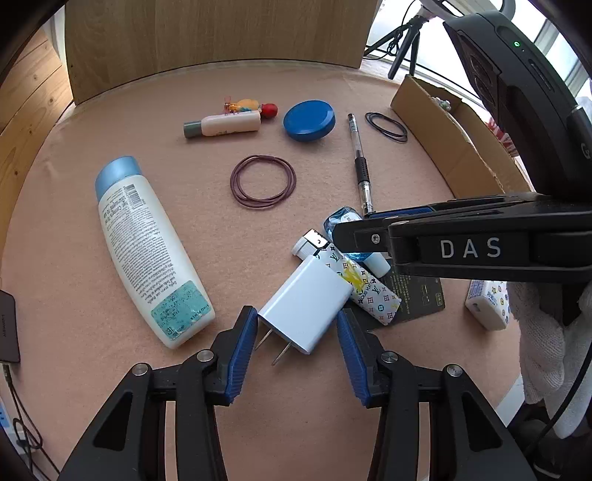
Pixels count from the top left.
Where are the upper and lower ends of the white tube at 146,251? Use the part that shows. 119,157 and 190,338
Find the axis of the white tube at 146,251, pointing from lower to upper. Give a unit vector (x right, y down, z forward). (-0.55, -0.81, 0.17)
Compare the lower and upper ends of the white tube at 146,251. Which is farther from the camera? upper
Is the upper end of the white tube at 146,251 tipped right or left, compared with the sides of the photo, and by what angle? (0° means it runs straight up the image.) 22° left
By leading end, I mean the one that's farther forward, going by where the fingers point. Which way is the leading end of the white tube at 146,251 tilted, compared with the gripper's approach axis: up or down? up
